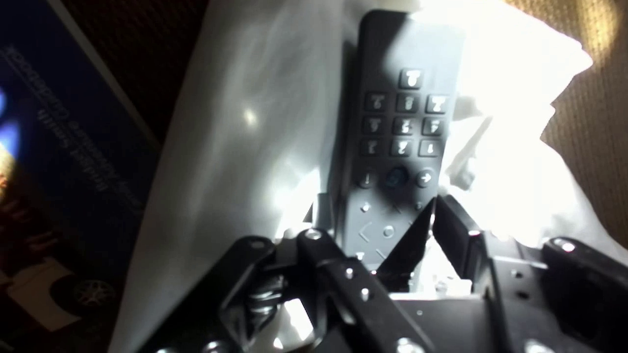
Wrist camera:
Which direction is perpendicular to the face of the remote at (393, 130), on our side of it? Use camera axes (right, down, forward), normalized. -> (0.15, 0.31, -0.94)
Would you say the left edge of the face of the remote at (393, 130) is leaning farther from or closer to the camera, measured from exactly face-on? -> closer to the camera
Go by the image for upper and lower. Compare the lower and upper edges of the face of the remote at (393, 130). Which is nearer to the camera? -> the upper edge
